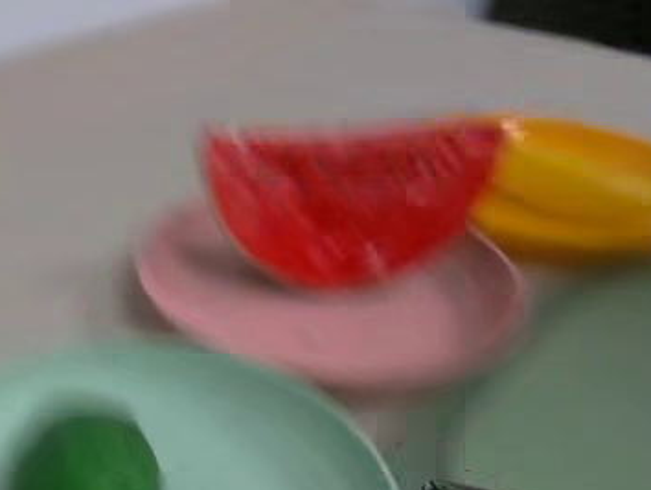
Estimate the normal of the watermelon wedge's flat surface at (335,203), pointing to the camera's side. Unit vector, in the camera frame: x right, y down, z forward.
[0.32, -0.04, -0.95]
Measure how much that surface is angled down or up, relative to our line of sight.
5 deg up.
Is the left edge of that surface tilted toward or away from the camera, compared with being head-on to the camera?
Toward.
